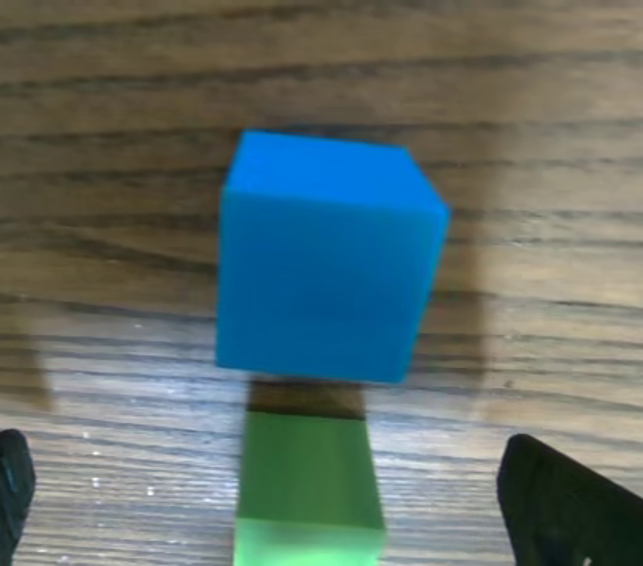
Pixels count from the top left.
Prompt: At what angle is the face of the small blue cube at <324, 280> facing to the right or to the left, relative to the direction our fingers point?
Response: left by 1°

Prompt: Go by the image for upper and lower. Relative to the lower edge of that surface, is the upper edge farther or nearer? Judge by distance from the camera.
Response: nearer

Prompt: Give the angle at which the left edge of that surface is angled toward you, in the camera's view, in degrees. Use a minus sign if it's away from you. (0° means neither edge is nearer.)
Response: 4

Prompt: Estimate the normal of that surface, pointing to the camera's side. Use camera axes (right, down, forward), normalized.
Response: (0.06, 0.46, -0.89)

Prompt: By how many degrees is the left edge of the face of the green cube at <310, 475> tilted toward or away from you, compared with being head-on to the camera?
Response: toward by 9°

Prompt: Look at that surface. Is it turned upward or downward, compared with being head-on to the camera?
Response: up

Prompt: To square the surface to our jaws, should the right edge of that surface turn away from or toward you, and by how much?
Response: turn it toward me by 3°

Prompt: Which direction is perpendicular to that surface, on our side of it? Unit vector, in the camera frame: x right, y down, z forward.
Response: (0.12, -0.87, -0.48)

